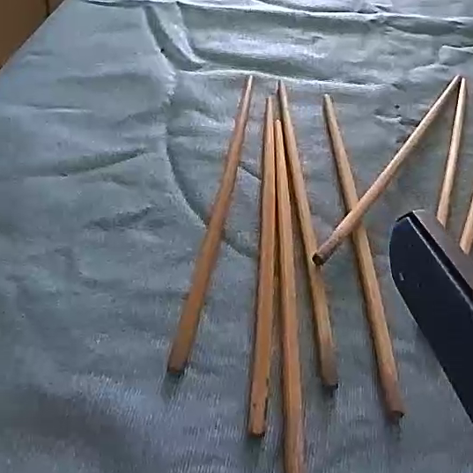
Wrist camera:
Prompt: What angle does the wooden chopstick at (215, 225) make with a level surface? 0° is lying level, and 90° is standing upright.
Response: 0°

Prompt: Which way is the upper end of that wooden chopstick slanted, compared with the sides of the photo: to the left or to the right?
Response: right

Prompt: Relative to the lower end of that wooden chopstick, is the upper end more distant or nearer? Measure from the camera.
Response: more distant

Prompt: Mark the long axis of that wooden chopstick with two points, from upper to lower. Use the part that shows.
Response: (252, 75) and (173, 373)

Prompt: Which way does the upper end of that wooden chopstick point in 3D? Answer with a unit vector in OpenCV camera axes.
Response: [0.16, -0.75, 0.65]

